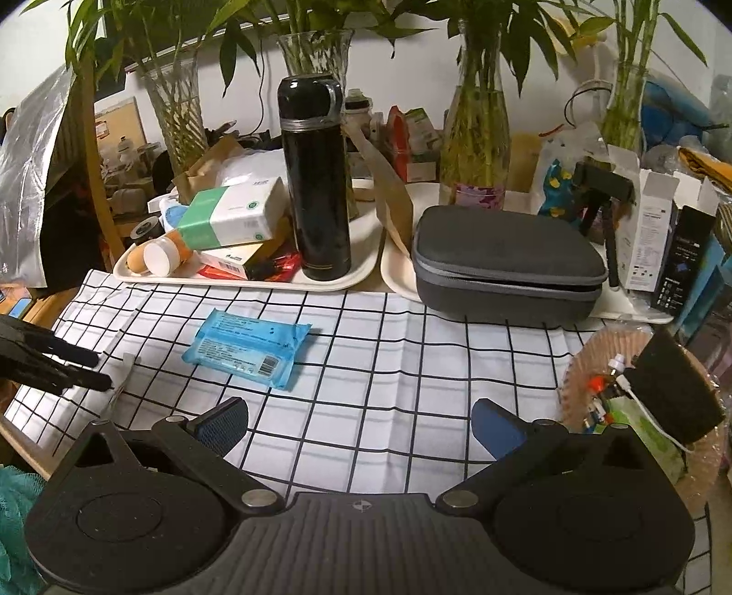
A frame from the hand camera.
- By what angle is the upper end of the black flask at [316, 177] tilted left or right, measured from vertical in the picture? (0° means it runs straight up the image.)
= 4 degrees left
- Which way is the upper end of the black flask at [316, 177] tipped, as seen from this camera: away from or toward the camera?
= Toward
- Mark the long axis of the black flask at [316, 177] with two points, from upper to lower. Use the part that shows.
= [309, 74] and [326, 281]
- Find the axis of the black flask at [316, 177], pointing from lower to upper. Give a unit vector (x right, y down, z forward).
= [0.00, -0.72, -0.69]
